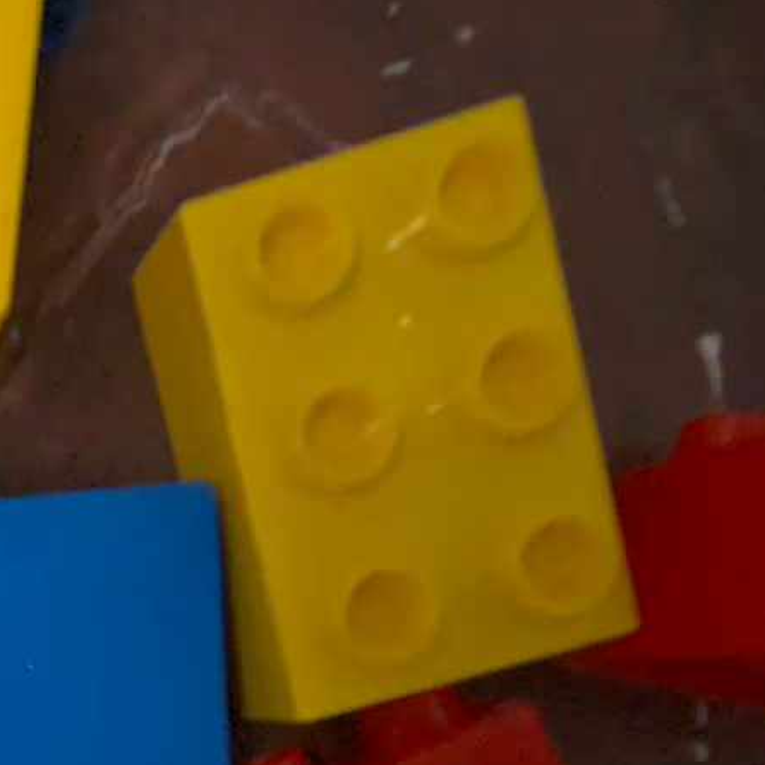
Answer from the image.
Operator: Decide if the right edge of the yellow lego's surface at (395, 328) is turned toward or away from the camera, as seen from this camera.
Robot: away
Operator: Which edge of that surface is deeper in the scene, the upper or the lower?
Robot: upper
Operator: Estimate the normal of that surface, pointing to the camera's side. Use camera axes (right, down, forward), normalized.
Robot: [0.38, -0.21, -0.90]
